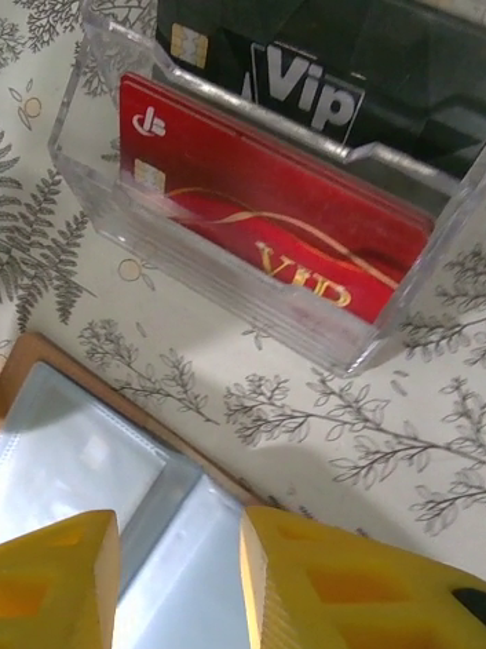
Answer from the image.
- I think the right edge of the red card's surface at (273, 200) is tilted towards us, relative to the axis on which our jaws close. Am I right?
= yes
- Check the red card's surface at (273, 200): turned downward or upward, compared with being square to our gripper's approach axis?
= down
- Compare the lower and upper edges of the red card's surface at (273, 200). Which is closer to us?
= upper
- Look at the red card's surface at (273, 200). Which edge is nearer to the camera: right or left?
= right
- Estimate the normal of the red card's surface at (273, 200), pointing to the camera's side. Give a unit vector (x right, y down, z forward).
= [-0.50, 0.65, -0.57]
